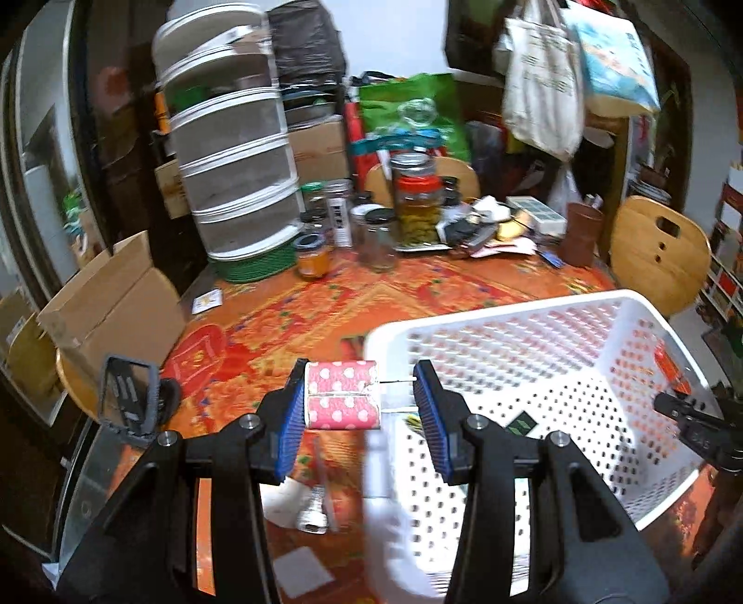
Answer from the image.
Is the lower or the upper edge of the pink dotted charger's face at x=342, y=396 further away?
upper

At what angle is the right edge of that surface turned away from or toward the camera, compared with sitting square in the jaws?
toward by 2 deg

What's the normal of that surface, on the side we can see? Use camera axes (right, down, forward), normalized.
[0.01, -0.46, -0.89]

